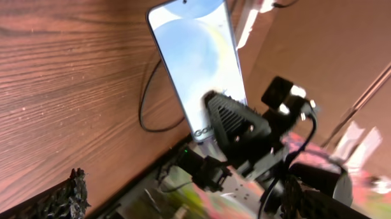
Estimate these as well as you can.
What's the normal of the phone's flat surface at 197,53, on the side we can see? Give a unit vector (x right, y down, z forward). (0.28, 0.47, -0.84)
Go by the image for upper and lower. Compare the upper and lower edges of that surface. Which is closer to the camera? the upper edge
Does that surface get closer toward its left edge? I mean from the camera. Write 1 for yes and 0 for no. 1
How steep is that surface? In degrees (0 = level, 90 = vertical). 44 deg
